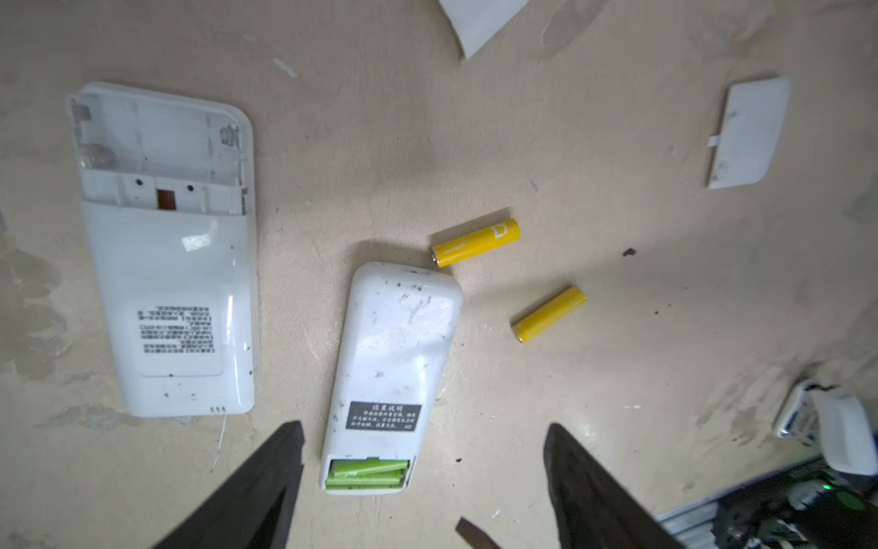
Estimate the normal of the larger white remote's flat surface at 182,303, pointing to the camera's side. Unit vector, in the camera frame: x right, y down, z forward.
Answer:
[0.26, 0.37, -0.89]
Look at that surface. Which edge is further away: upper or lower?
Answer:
Lower.
